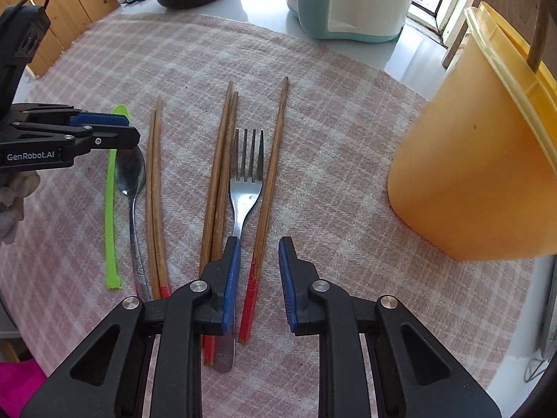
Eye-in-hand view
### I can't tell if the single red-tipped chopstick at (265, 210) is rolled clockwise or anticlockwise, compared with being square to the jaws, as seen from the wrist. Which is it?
clockwise

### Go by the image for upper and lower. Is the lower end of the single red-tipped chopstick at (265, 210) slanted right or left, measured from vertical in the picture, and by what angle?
9° left

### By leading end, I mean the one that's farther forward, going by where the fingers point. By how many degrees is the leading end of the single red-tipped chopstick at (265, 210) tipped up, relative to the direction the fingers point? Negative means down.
55

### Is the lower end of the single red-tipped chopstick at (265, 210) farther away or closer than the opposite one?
closer

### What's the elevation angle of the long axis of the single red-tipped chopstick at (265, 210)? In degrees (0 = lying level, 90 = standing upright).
1°

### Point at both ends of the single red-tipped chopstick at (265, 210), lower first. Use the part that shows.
(242, 343) and (286, 76)

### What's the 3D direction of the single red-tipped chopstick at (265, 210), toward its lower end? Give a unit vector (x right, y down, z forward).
[-0.14, 0.96, -0.25]

